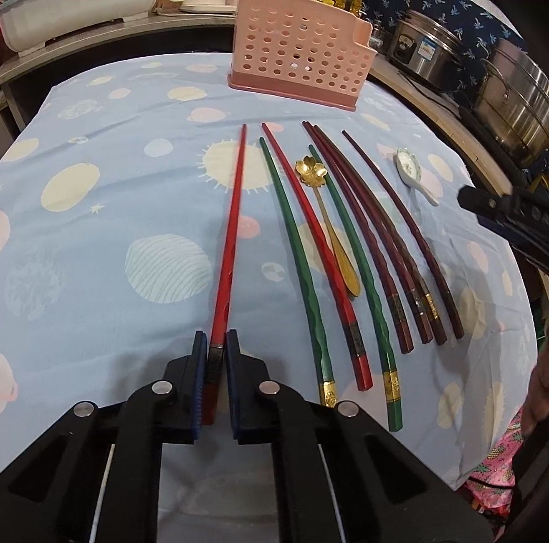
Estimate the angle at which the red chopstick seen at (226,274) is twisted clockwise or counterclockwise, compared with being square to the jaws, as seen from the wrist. 11 deg clockwise
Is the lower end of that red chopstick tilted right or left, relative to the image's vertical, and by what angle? 7 deg left
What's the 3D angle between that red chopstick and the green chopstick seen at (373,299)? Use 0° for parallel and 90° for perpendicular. 12 deg
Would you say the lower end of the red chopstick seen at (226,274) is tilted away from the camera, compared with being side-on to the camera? no
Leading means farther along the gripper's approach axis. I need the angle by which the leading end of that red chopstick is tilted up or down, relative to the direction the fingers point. 46 deg up
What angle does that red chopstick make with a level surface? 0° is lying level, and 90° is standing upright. 1 deg
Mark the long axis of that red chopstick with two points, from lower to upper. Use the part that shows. (205,424) and (244,124)
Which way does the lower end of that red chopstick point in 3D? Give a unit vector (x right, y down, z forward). (-0.02, 0.87, -0.49)
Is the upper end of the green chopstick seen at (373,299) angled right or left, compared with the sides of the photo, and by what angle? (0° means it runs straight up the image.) 15 deg left
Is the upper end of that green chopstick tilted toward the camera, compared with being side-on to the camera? no
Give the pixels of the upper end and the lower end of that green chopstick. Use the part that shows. (325,174) and (395,431)
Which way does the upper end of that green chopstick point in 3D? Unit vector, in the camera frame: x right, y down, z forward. (-0.17, -0.89, 0.43)
